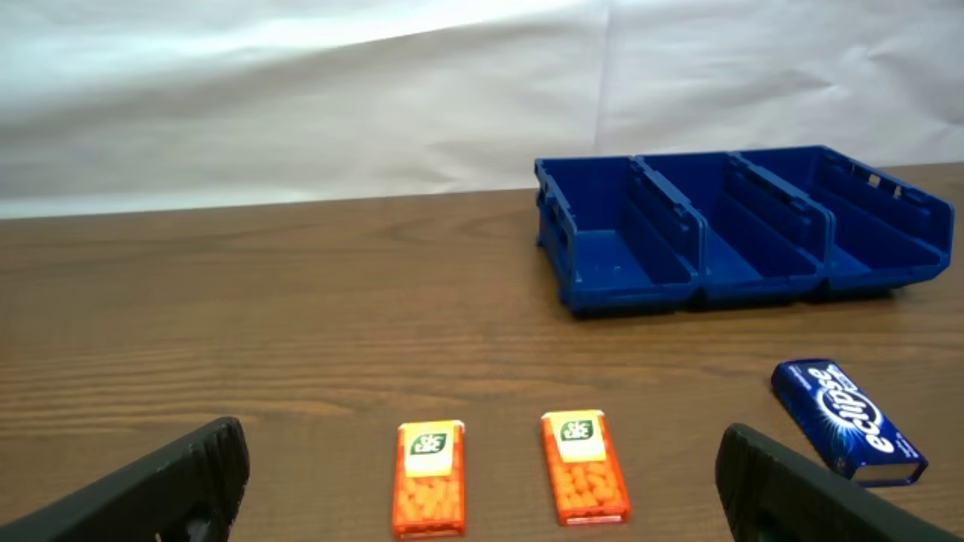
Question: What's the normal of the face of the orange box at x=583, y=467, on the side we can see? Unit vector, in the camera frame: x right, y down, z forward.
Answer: (-0.02, -0.80, -0.59)

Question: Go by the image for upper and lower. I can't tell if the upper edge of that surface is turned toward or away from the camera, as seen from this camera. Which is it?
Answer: away from the camera

